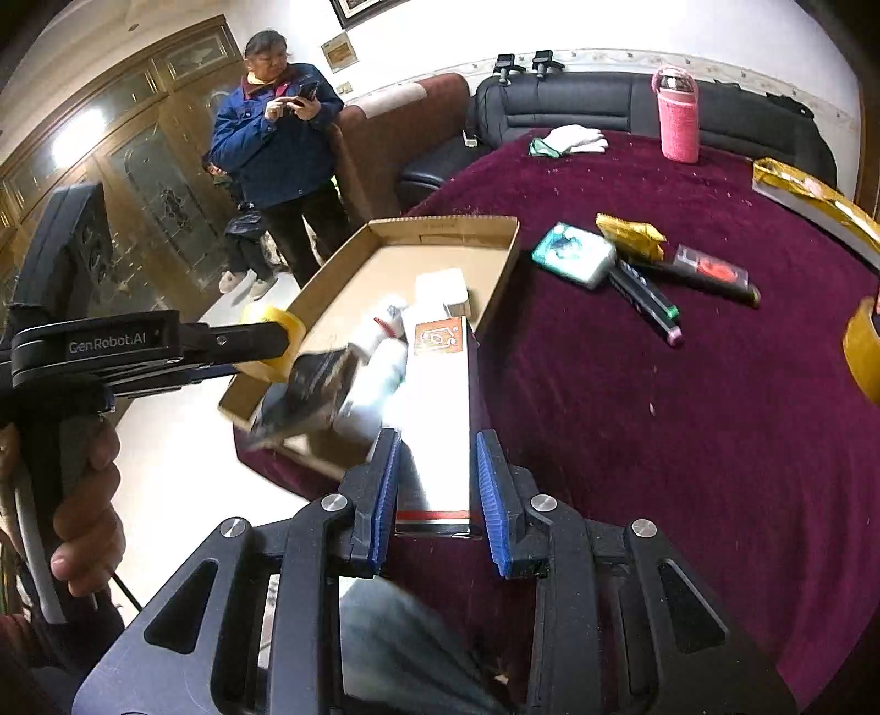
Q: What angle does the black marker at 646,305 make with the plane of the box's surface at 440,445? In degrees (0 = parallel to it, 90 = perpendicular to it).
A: 5°.
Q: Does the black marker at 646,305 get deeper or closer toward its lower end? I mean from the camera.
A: Closer.
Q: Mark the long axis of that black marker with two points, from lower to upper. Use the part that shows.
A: 679,344 and 610,268
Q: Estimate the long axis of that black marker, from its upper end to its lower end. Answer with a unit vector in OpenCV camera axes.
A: [0.21, 0.70, -0.68]
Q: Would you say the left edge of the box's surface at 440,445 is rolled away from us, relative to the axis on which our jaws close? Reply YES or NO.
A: YES
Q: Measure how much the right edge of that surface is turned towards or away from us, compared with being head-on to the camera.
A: 15° towards.
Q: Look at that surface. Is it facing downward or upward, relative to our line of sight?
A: Up.
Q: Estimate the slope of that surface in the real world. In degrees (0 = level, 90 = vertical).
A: 4°.
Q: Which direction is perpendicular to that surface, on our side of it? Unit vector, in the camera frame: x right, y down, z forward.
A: [-0.25, -0.57, -0.78]
